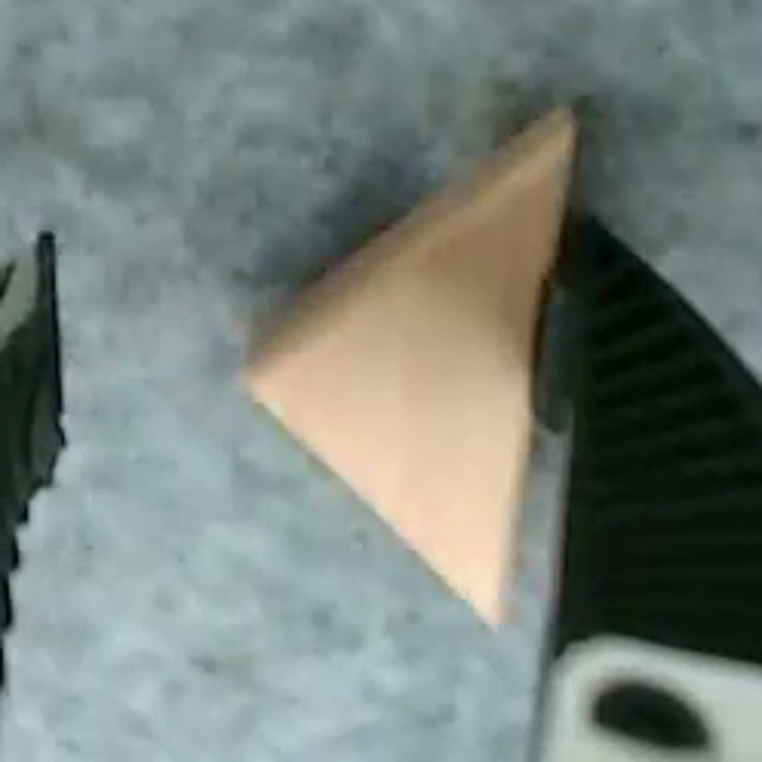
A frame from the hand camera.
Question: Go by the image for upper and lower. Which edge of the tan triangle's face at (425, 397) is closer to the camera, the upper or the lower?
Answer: Upper

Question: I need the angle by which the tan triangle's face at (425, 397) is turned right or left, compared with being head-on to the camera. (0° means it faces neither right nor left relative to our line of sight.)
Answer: Right by 5 deg

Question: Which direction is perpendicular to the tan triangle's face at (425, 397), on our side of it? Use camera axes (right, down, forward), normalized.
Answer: (0.04, 0.50, -0.87)

